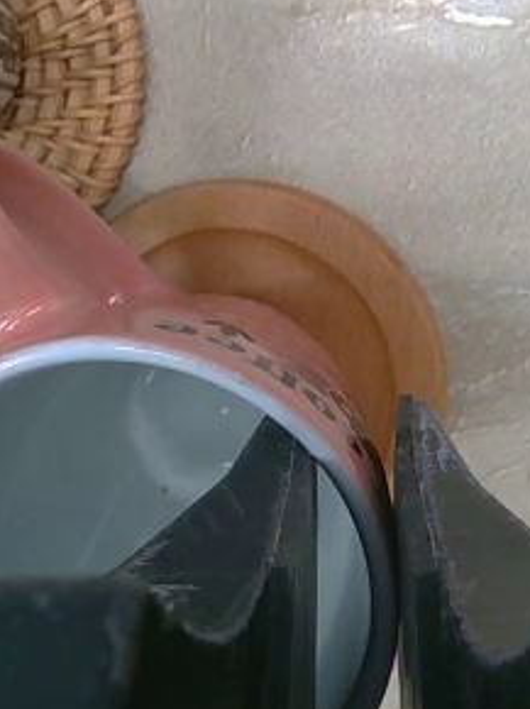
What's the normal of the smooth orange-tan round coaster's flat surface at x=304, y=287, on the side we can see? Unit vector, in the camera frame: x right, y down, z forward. x=-0.22, y=0.21, z=-0.95
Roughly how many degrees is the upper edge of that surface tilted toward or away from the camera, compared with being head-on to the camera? toward by 8°
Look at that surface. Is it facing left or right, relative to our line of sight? left
